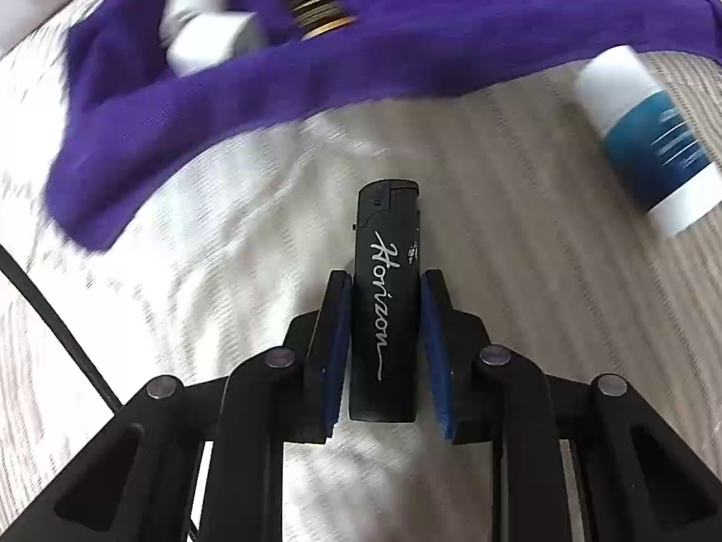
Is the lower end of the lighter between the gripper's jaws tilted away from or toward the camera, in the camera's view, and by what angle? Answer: Toward the camera by 6 degrees
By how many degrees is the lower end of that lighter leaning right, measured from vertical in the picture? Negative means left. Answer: -2
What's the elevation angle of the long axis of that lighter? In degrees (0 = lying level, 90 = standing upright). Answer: 3 degrees
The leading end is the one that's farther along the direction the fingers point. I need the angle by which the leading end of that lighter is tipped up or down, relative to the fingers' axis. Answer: Up by 52 degrees
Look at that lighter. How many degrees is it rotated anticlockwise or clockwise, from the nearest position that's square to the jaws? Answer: Clockwise by 2 degrees
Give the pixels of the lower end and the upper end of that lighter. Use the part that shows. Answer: <381, 422> and <388, 178>
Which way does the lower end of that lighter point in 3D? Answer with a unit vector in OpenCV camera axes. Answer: x=-0.04, y=0.99, z=-0.16
